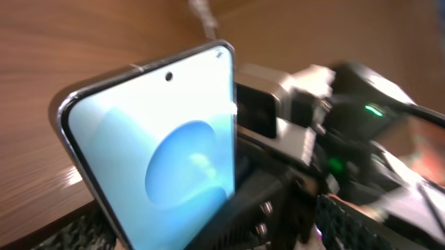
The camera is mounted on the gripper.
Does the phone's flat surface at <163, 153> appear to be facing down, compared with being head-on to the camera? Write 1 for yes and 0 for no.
1

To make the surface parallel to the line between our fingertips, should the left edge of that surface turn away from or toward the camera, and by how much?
Turn it away from the camera by 51°.

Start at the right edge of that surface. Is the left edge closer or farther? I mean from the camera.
Closer.

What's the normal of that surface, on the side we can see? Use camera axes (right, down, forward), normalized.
x=0.78, y=0.31, z=-0.55

